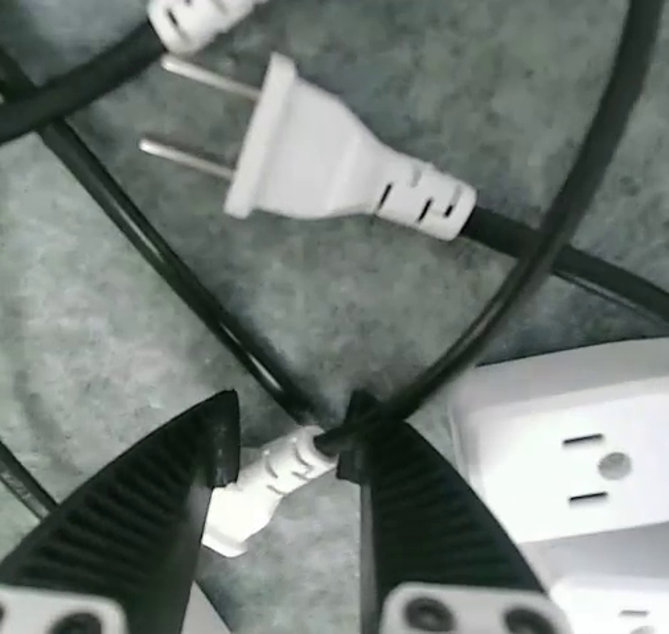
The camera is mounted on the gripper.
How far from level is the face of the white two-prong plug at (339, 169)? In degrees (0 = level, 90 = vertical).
5°
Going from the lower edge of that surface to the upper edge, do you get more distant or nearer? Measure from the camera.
Nearer
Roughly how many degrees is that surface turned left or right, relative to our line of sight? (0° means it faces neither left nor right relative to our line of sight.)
Right by 8°
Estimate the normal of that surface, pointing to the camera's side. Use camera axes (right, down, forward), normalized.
x=0.13, y=0.45, z=-0.89
